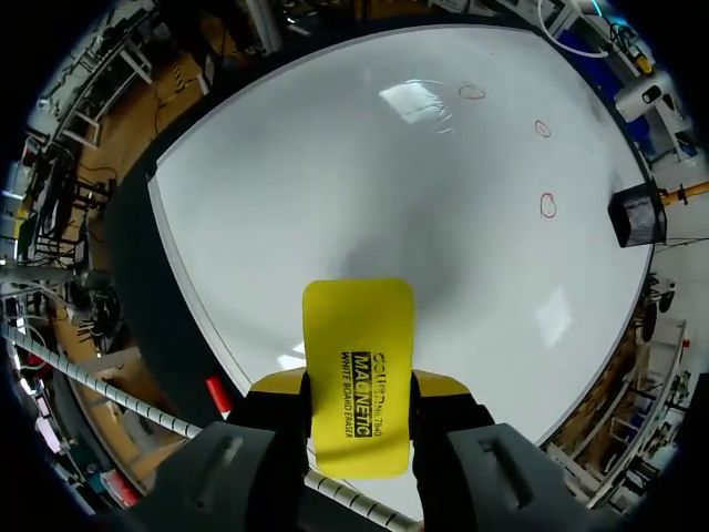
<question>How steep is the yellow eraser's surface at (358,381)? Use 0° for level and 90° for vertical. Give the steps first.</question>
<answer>Normal (right, down, forward): x=-0.01, y=-0.14, z=-0.99
Up: x=-0.02, y=-0.06, z=-1.00
Result: 5 degrees</answer>
